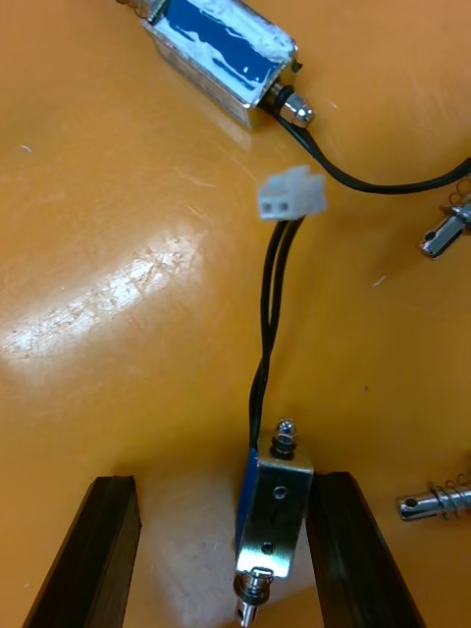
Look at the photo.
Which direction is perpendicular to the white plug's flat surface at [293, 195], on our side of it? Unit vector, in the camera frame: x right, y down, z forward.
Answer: [-0.05, 0.14, -0.99]
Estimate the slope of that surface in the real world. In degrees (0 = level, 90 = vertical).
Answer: 1°.
